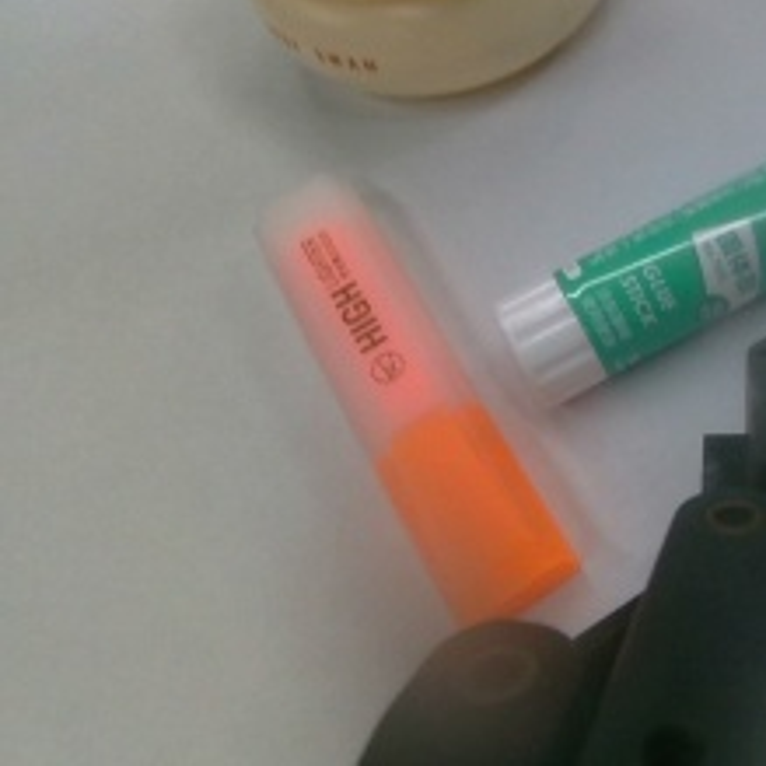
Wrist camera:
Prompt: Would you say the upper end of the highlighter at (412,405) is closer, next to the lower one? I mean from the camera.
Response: no

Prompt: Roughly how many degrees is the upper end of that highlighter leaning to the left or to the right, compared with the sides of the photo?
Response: to the left by 28°

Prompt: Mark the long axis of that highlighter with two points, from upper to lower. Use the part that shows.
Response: (299,187) and (519,609)

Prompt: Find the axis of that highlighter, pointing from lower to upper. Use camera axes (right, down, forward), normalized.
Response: [-0.34, -0.73, 0.59]

